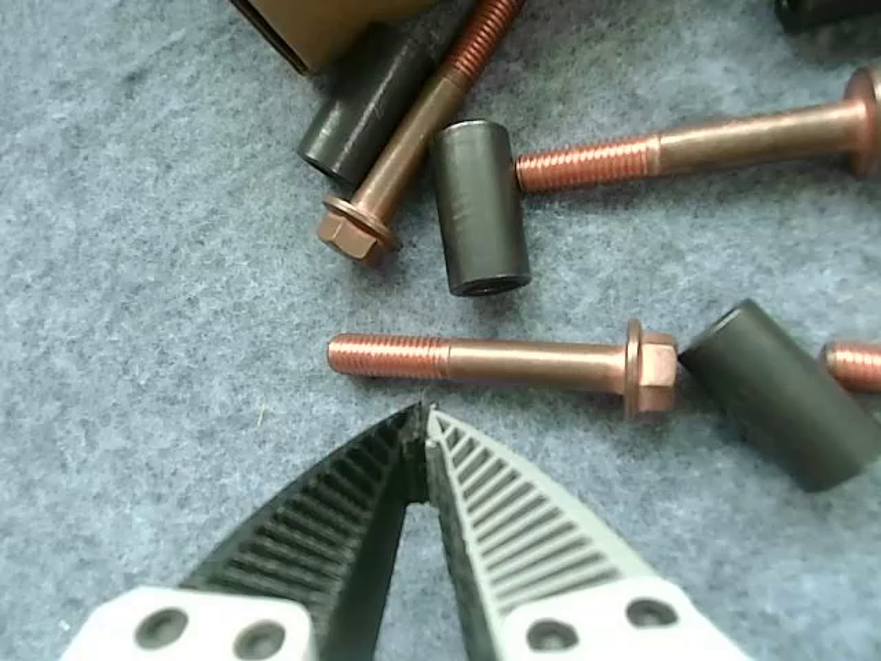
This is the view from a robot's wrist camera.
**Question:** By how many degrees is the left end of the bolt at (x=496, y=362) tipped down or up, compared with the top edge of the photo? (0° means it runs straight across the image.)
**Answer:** Up by 4 degrees

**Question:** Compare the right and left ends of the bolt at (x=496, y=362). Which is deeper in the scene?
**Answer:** The left end

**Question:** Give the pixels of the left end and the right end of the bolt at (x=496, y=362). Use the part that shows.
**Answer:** (x=326, y=351) and (x=676, y=374)

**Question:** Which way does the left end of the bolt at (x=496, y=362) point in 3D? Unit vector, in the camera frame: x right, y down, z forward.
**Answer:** (-0.95, -0.05, 0.32)

